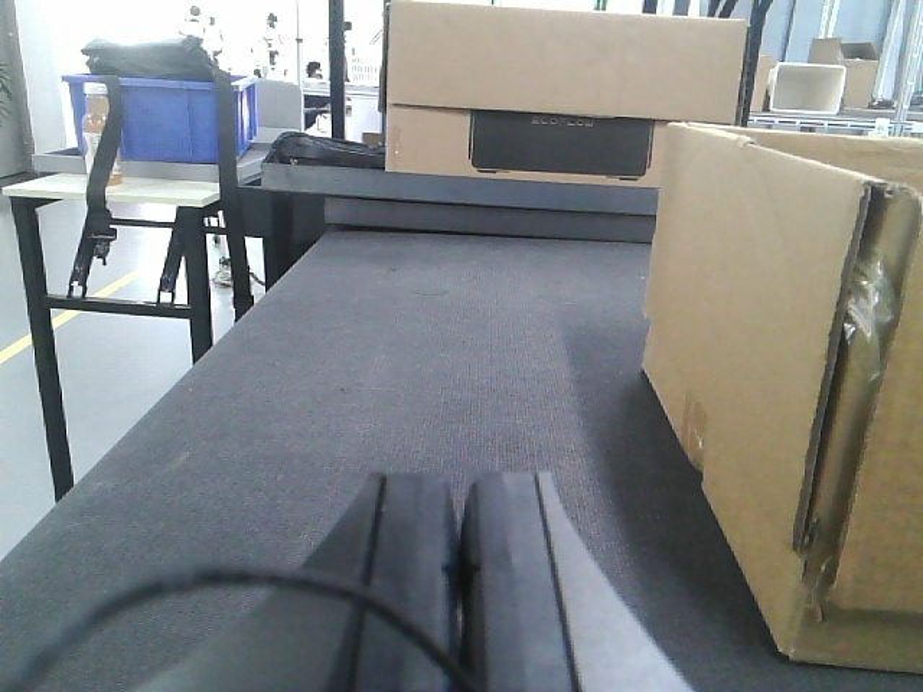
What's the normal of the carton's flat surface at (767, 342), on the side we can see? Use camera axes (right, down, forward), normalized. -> (-1.00, -0.01, 0.05)
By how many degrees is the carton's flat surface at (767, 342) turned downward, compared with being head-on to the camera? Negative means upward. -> -1
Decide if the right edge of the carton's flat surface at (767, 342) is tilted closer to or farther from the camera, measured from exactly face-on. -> closer to the camera
